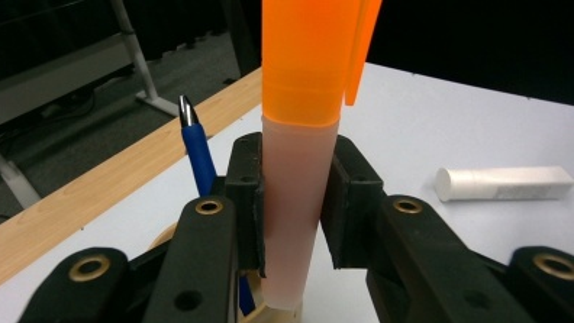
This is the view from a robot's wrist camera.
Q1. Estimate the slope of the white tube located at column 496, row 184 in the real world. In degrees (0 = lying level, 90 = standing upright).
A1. 3 degrees

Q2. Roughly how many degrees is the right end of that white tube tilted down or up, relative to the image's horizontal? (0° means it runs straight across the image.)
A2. 0 degrees

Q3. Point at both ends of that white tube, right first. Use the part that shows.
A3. column 573, row 184 and column 435, row 184

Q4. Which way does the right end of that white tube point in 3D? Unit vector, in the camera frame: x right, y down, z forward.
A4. x=1.00, y=0.00, z=0.01

